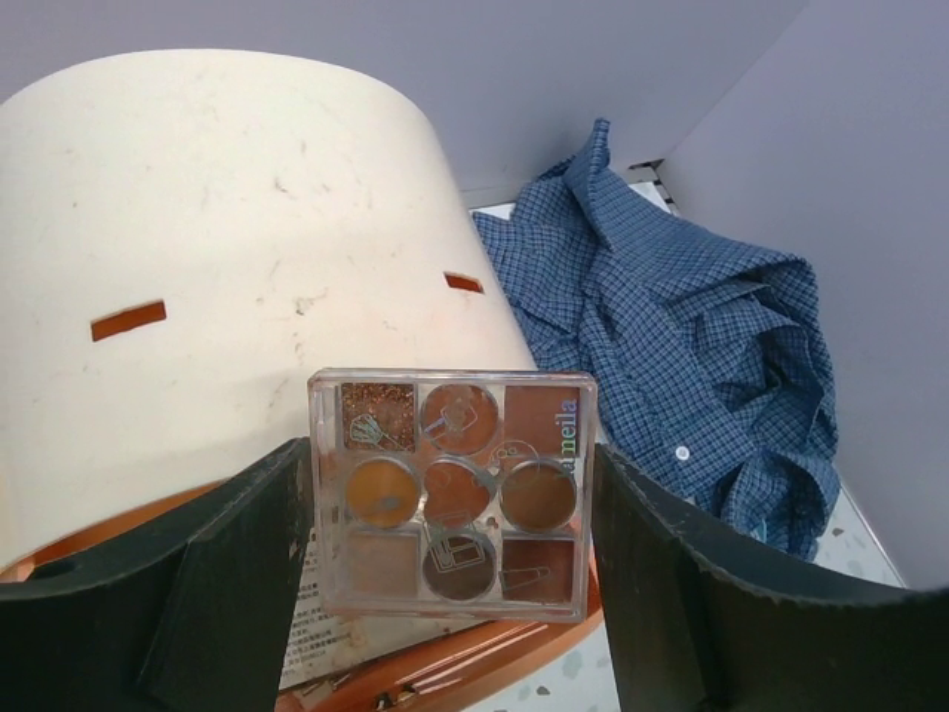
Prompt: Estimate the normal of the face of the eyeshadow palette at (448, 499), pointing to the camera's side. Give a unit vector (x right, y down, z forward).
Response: [-0.03, 0.05, -1.00]

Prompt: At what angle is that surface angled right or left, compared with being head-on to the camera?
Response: left by 5 degrees

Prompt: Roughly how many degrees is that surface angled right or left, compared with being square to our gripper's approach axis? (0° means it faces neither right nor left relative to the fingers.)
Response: left by 3 degrees

